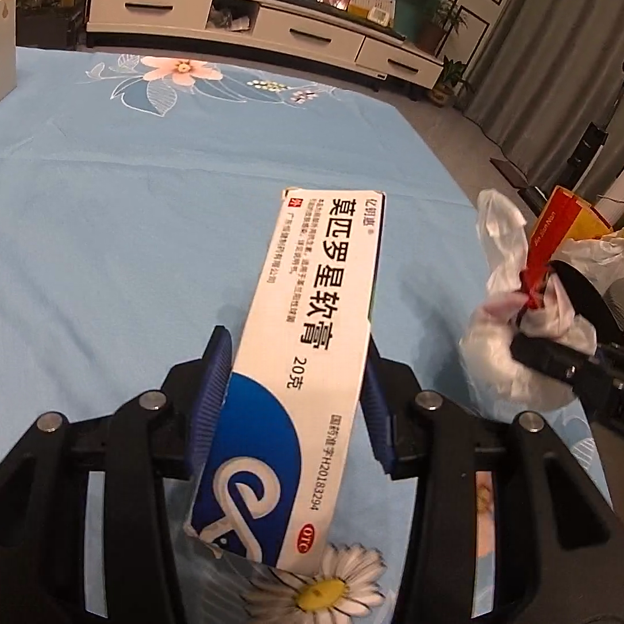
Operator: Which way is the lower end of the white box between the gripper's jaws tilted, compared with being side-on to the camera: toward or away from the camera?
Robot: toward the camera
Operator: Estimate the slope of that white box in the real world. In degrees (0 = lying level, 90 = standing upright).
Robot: 12 deg
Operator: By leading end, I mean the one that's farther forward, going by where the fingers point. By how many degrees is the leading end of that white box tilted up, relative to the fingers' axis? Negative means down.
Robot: 41
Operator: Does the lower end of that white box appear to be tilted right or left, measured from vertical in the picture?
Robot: left
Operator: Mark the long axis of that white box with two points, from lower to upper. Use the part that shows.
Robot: (250,563) and (338,183)
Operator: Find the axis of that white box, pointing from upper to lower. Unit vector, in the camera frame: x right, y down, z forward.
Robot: x=-0.19, y=0.90, z=-0.40
